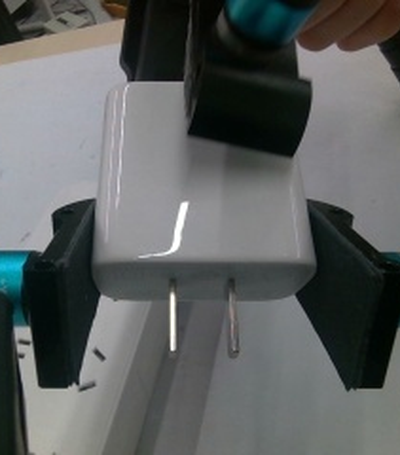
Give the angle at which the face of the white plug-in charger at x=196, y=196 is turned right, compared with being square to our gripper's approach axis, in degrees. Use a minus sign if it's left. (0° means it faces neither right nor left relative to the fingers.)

-1

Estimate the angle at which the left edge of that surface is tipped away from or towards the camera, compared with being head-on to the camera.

4° towards

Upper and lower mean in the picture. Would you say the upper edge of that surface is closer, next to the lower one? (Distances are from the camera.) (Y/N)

N

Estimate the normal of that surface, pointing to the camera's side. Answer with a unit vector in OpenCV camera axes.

(0.07, -0.43, -0.90)

